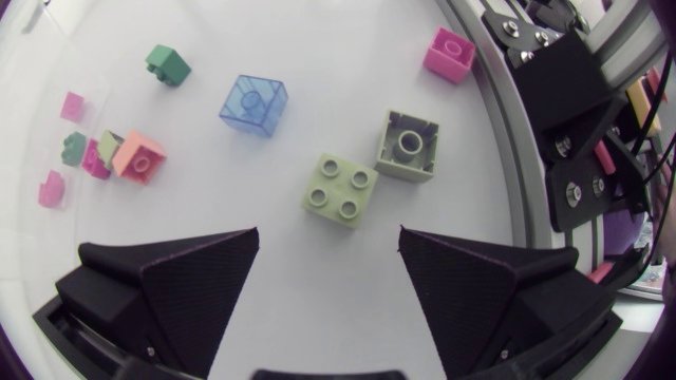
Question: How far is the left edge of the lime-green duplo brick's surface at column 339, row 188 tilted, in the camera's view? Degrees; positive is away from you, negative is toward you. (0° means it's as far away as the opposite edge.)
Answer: 5

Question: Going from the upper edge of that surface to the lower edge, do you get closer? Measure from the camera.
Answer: Yes.

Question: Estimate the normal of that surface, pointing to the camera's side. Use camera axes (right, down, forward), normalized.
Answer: x=-0.09, y=-0.15, z=-0.99

